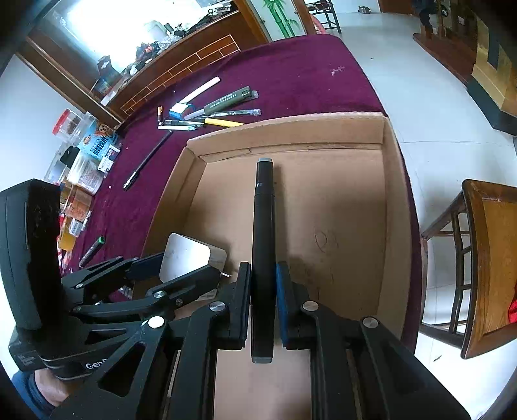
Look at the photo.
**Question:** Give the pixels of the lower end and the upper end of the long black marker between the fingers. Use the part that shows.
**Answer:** 262,363 and 264,158

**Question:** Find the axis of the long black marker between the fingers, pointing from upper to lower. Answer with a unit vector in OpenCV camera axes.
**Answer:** (-0.02, 0.89, -0.45)

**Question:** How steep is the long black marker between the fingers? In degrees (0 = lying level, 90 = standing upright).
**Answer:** 1°

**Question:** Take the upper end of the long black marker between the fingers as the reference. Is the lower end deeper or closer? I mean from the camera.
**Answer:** closer

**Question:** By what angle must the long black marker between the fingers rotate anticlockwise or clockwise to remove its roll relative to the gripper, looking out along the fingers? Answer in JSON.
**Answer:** {"turn": "anticlockwise", "degrees": 1}

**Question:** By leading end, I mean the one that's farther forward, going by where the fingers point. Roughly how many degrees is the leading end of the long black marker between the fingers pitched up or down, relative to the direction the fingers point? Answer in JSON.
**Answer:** {"direction": "up", "degrees": 51}

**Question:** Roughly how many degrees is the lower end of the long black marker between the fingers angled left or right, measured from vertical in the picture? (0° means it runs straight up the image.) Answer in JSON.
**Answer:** {"direction": "none", "degrees": 0}

